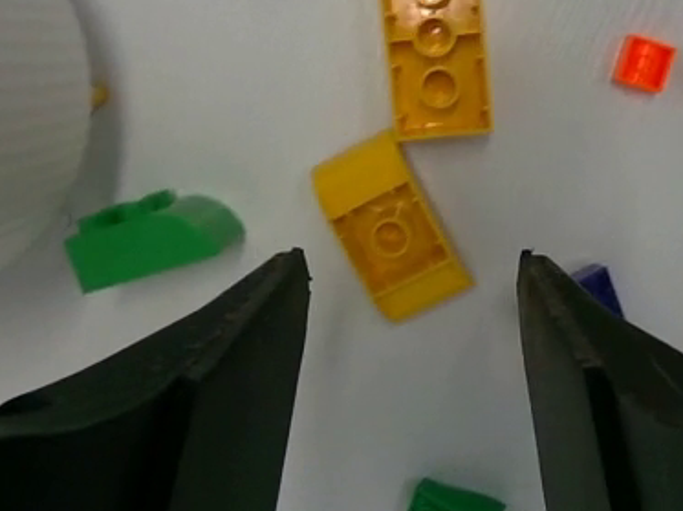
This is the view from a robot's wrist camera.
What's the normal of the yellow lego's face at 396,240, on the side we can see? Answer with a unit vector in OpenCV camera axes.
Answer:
x=-0.19, y=0.26, z=-0.95
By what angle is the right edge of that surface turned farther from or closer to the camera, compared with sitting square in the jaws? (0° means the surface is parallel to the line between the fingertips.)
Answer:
closer by 3 degrees
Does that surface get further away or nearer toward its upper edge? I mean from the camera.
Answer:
nearer
